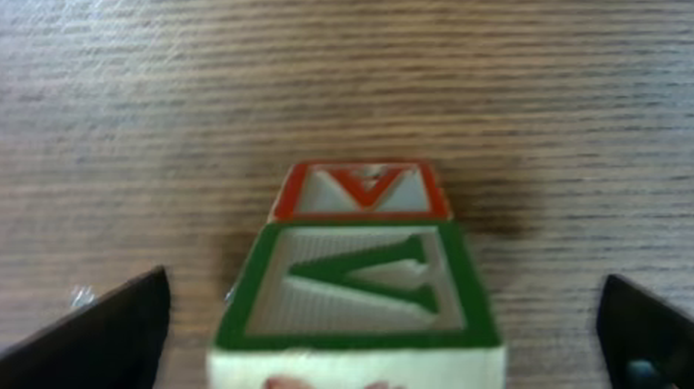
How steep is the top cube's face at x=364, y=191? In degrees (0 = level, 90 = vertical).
89°
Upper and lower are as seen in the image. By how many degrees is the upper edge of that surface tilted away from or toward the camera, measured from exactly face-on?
67° away from the camera
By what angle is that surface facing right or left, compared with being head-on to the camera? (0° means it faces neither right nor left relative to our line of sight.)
6° left
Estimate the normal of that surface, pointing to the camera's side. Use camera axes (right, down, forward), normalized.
(-0.05, -0.92, -0.40)
